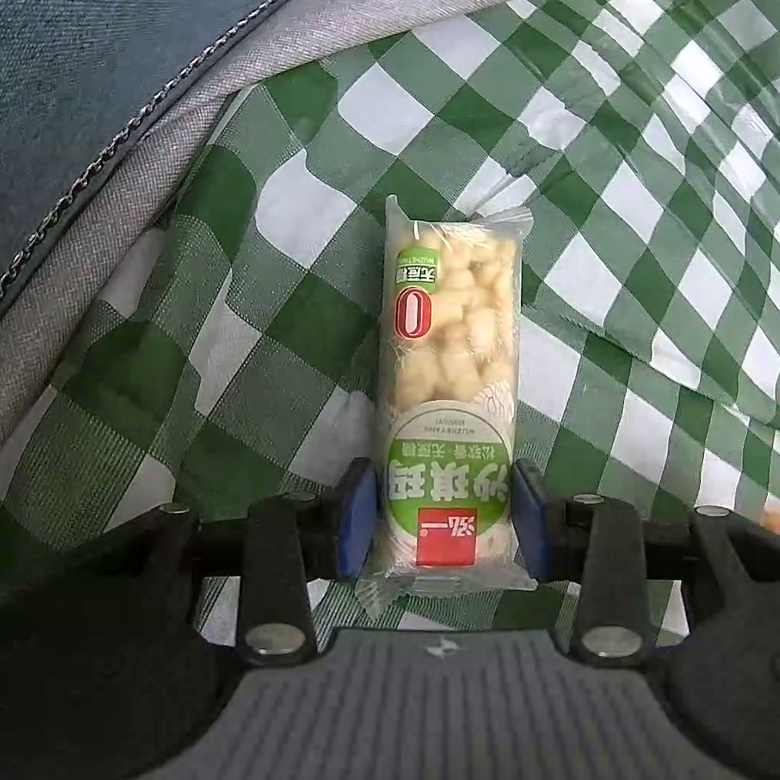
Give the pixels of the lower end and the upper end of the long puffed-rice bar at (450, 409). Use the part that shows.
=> (443, 620) and (456, 198)
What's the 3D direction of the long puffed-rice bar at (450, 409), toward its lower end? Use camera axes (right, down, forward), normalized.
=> (-0.06, 0.97, -0.22)
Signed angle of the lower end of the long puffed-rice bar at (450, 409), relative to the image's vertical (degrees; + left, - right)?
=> 2
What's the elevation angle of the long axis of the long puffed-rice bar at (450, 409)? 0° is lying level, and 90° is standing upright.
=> 4 deg.
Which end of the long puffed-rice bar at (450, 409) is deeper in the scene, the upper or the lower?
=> The upper end.
